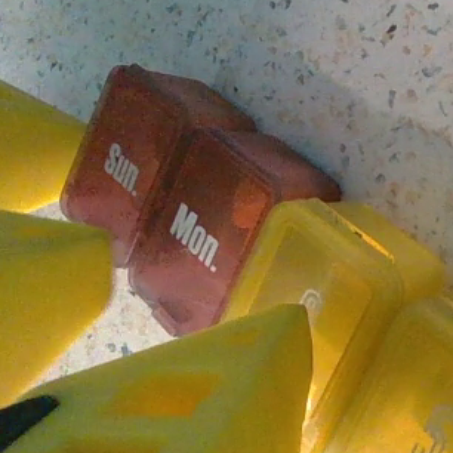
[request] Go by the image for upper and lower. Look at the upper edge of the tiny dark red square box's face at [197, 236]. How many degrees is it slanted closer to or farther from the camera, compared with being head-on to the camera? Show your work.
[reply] Normal (right, down, forward): x=-0.74, y=0.04, z=-0.67
Result: closer by 5°
